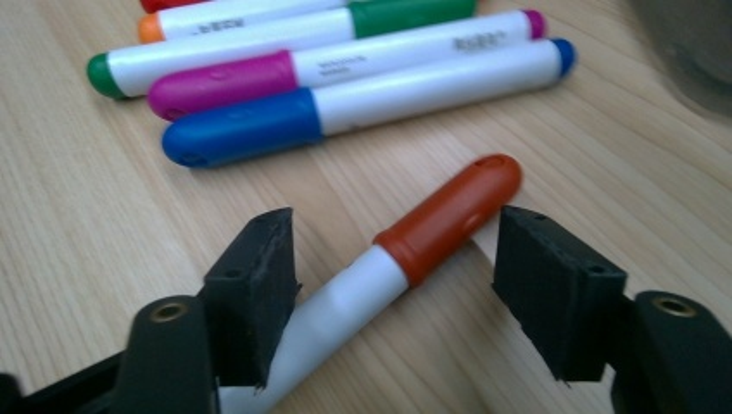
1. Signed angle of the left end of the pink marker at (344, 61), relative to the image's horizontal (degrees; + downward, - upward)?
12
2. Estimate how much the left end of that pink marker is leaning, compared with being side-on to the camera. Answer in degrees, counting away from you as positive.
-11
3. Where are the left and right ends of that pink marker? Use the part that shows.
(149, 101) and (544, 21)
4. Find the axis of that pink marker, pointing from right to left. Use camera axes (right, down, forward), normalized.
(-0.96, 0.25, -0.13)
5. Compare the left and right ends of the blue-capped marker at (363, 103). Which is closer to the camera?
left
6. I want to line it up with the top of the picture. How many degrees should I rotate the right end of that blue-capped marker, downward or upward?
turn it 12 degrees down
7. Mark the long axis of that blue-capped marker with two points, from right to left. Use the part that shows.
(574, 58) and (163, 147)
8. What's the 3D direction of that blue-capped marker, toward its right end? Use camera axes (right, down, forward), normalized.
(0.96, -0.25, 0.15)
